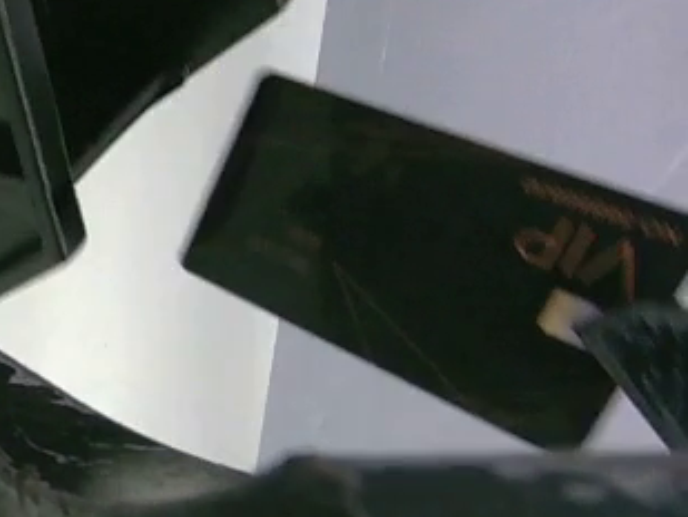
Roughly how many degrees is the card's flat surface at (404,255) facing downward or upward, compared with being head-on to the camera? 2 deg upward.
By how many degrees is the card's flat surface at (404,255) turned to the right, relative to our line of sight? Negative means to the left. -3
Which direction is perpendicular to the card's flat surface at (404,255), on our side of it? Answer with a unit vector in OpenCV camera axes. [-0.09, -0.02, -1.00]
